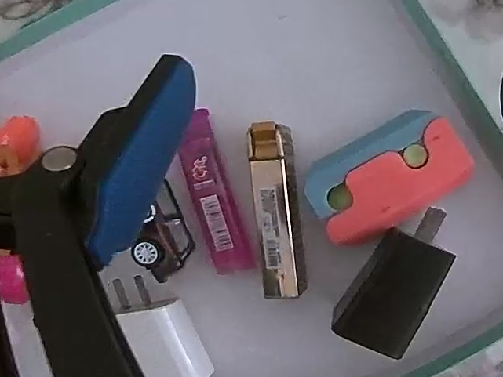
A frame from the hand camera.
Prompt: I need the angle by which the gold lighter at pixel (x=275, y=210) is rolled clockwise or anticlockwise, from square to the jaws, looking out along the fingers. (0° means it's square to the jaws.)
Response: anticlockwise by 10°

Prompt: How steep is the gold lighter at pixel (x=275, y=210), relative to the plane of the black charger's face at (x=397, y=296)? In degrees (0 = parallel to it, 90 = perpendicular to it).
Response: 4°

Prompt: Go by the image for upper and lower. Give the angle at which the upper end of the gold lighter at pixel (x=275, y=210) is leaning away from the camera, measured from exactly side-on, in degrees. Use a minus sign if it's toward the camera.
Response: -4

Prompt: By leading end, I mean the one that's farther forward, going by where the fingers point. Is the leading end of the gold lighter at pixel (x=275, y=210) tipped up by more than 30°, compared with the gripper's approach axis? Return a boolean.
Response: true

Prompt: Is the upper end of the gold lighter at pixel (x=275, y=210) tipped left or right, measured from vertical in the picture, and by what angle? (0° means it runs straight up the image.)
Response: left by 6°

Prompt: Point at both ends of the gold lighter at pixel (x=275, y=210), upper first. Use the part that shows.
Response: (x=266, y=120) and (x=286, y=298)

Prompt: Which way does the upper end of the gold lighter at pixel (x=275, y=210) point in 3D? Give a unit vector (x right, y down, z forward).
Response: x=-0.07, y=-1.00, z=-0.01

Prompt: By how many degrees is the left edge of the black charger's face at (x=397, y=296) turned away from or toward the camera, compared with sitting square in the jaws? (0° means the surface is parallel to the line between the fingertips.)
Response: away by 2°

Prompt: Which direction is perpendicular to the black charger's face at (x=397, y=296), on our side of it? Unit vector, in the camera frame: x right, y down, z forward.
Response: x=-0.20, y=-0.04, z=-0.98

